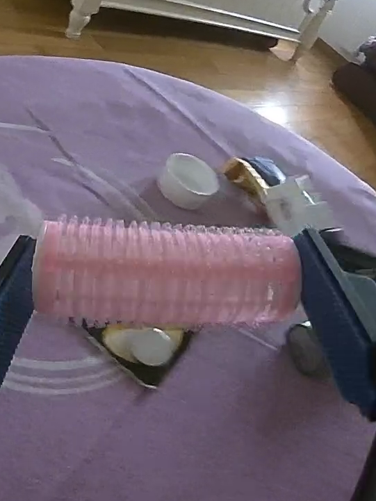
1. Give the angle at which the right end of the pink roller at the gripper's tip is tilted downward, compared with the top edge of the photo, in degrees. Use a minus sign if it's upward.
1
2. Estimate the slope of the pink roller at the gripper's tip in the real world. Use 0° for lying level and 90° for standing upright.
22°.
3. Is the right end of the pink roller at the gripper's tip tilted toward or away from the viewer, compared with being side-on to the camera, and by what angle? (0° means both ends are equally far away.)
7° away.
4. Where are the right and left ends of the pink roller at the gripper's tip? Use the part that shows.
(x=300, y=275) and (x=32, y=272)
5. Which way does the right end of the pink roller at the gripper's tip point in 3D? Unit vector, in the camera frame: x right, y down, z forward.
[0.99, 0.01, 0.15]
